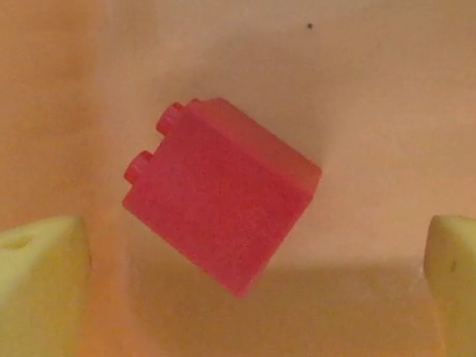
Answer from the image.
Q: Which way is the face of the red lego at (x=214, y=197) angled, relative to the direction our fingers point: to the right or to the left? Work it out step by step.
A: Normal (right, down, forward): x=-0.18, y=0.21, z=-0.96
Fingers: x=0.02, y=-0.64, z=0.77
Result: Left.
